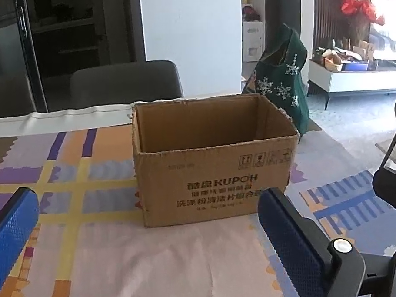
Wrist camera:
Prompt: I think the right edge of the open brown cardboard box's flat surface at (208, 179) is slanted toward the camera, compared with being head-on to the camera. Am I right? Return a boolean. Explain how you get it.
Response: Normal (right, down, forward): (0.19, 0.58, -0.79)
Result: False

